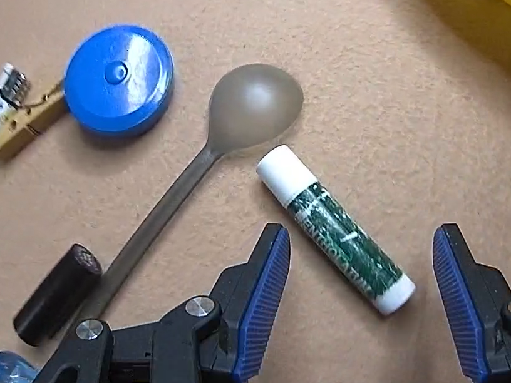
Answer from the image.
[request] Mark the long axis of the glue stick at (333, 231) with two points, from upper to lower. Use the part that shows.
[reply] (268, 153) and (401, 305)
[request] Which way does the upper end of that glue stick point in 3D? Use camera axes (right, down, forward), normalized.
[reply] x=-0.60, y=-0.76, z=0.24
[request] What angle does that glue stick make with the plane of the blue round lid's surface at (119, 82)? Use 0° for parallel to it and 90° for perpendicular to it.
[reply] 10 degrees
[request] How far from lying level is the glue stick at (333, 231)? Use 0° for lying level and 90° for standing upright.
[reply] 1 degree
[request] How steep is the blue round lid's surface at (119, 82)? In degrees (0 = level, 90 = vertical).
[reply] 13 degrees
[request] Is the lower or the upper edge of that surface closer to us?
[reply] Lower
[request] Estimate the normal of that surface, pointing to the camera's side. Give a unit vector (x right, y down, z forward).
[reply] x=0.09, y=-0.15, z=-0.98
